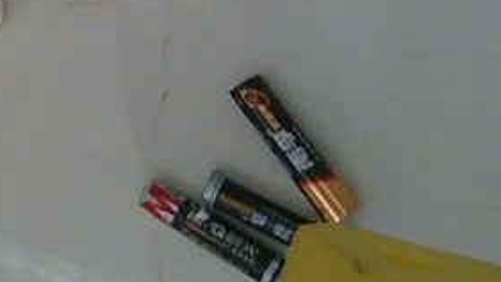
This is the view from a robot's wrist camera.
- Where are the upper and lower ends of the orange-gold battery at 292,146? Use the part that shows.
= 244,81 and 345,217
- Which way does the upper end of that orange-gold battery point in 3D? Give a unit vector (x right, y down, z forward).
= (-0.55, -0.84, -0.01)
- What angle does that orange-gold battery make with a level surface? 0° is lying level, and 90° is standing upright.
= 0°
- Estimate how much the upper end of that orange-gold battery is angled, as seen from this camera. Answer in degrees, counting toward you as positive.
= 2
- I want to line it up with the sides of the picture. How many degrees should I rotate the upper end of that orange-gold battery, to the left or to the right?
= Turn it to the right by 37°
